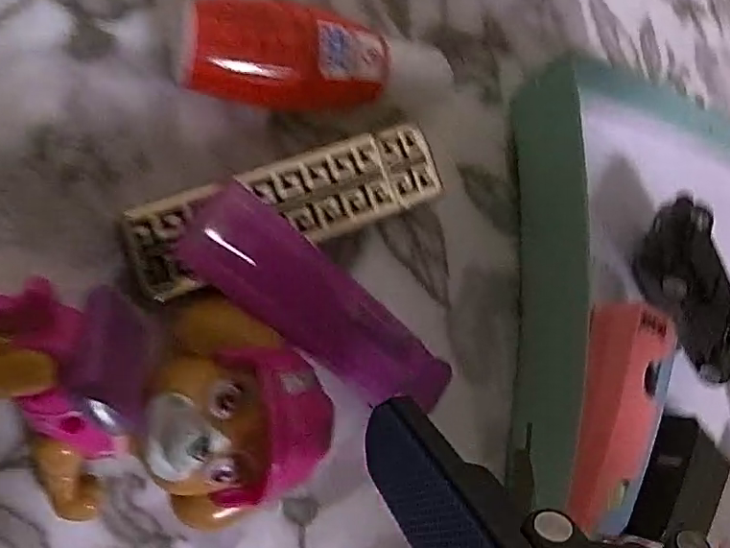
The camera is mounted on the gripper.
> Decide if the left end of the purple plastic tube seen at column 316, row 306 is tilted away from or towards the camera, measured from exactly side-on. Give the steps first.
Ends: left column 192, row 209; right column 436, row 405
Axis, right to left (right, down, forward): (-0.63, -0.54, -0.56)
Result: Towards.
